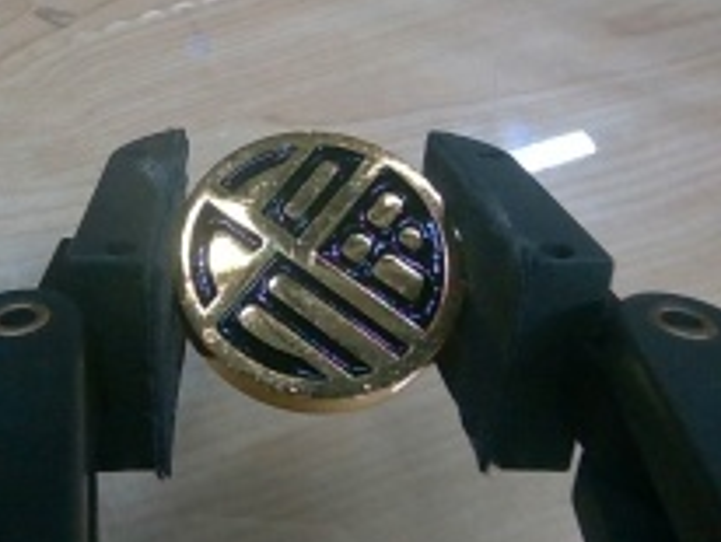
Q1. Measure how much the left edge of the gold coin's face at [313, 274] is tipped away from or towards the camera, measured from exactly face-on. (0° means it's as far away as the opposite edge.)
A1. towards by 3°

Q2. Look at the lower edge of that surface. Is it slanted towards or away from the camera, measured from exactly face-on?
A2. towards

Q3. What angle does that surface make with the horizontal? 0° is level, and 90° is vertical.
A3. 5°

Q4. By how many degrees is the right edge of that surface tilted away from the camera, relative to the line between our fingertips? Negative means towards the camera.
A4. -3

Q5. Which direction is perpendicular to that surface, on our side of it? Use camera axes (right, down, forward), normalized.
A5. x=0.10, y=-0.40, z=-0.91

